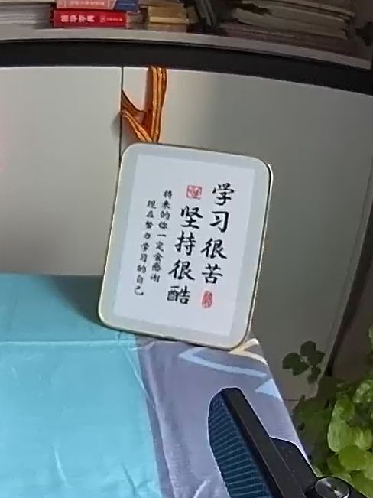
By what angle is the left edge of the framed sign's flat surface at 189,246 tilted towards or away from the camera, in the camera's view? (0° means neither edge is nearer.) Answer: Away by 5 deg
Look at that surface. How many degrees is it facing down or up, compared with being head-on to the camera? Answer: Up by 2 deg
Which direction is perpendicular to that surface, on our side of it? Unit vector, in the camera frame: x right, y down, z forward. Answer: (-0.09, -0.04, -1.00)
